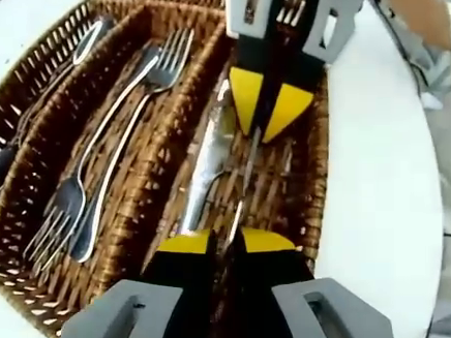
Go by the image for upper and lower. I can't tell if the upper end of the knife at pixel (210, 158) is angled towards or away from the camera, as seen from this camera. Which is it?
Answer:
Away.
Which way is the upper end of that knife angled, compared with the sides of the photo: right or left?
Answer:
Right.
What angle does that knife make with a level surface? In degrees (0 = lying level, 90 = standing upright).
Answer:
0°.
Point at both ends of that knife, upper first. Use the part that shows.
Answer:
(234, 81) and (185, 236)
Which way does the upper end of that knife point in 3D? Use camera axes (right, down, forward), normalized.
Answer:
x=0.25, y=-0.90, z=0.35
